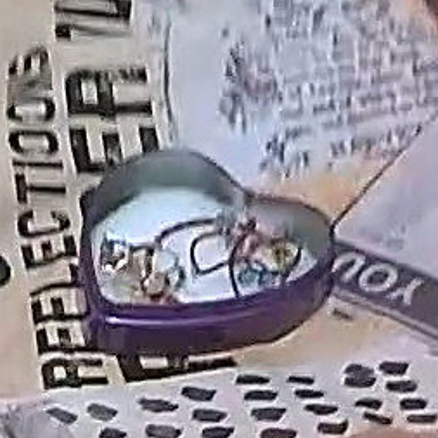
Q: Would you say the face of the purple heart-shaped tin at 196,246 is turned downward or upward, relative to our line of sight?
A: Upward.
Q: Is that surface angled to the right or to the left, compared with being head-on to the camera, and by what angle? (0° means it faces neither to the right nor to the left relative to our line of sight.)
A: 6° to the right.
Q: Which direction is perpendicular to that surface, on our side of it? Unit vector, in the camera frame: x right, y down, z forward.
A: [0.08, -0.74, -0.67]
